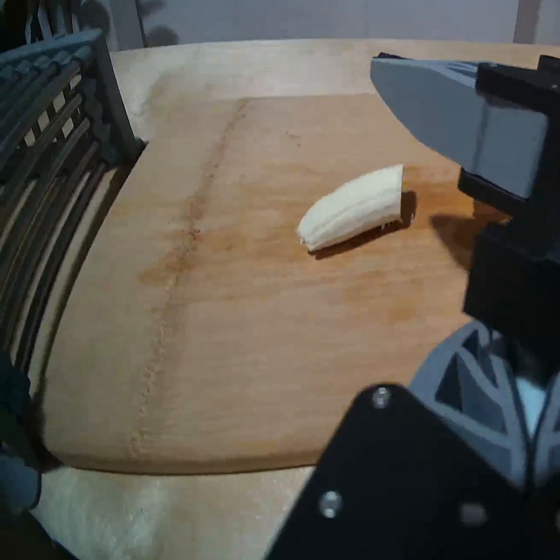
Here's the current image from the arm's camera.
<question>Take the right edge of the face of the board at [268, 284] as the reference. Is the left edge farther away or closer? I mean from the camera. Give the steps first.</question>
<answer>Normal (right, down, forward): x=-0.22, y=-0.64, z=-0.73
Result: Farther away.</answer>
